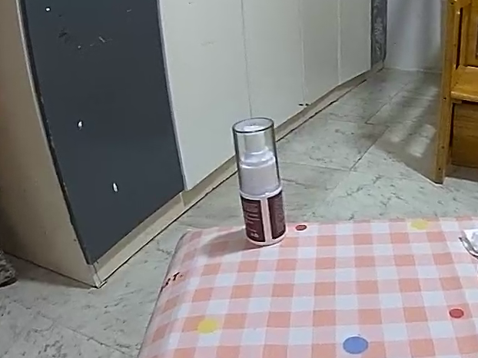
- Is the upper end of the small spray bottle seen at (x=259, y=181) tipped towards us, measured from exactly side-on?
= yes
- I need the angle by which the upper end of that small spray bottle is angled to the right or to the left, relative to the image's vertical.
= to the left by 5 degrees
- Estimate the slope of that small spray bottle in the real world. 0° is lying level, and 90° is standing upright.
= 82 degrees
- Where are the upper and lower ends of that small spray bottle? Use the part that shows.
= (x=254, y=118) and (x=266, y=245)
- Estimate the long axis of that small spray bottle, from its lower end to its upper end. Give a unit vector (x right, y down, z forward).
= [-0.11, -0.96, -0.27]
